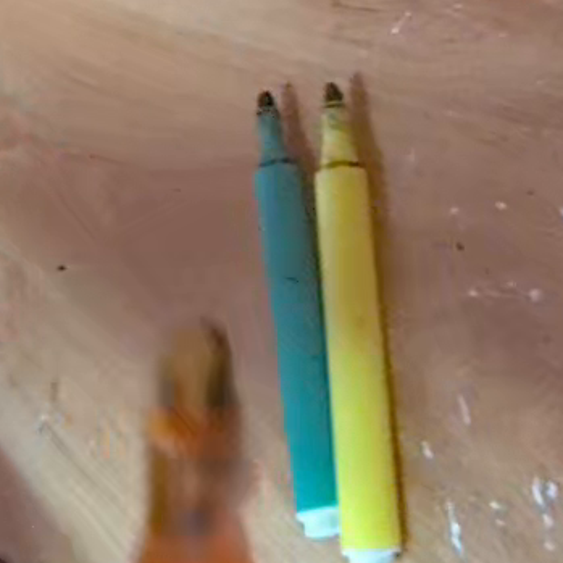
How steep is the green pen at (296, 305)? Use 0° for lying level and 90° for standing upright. 2°.
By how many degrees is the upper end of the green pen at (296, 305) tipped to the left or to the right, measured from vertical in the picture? 6° left.
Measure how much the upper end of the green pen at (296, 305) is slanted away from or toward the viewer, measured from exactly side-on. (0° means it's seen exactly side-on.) 15° away.
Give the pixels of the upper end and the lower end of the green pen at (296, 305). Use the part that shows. (273, 91) and (321, 539)
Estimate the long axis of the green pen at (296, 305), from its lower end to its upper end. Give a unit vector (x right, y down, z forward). [-0.11, -0.95, 0.28]
